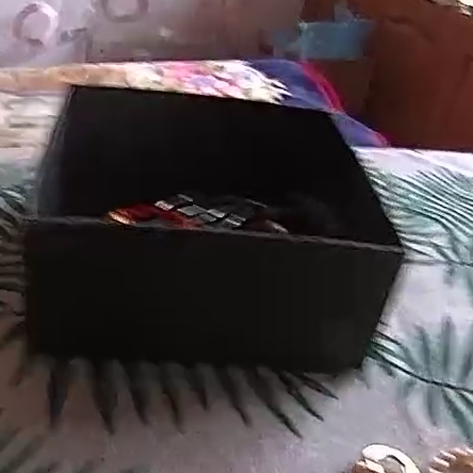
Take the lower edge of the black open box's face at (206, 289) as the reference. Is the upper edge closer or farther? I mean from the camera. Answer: Closer.
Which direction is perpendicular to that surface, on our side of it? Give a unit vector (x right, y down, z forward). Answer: [0.10, 0.55, -0.83]
